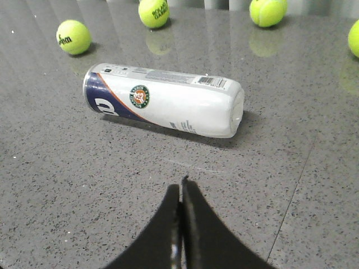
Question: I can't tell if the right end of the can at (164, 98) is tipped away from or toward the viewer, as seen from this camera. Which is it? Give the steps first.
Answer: Ends: right (242, 115); left (83, 81)
Axis, left to right (right, down, forward): [0.89, 0.24, -0.39]
Result: Toward the viewer

